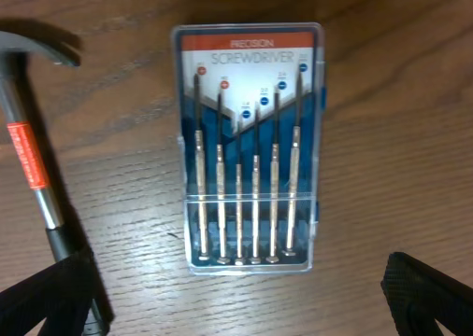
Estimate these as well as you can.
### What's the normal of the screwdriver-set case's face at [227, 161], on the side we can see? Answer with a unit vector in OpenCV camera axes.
[0.01, 0.23, -0.97]

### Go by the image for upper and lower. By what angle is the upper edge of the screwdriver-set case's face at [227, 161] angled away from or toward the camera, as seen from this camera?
Toward by 12 deg.

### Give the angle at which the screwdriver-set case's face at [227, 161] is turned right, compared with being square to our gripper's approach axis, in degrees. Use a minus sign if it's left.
1

